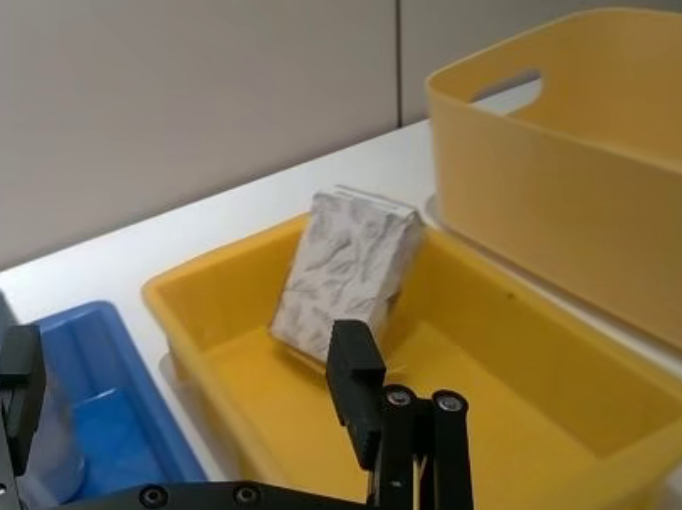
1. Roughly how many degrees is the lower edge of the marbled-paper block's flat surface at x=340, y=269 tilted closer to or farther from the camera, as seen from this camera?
Closer to the camera by 7°
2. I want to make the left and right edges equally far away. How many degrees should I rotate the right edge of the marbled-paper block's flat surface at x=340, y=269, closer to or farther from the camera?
Turn it farther from the camera by 22°
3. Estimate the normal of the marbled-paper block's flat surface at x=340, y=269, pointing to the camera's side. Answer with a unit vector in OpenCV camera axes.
(-0.37, -0.14, -0.92)
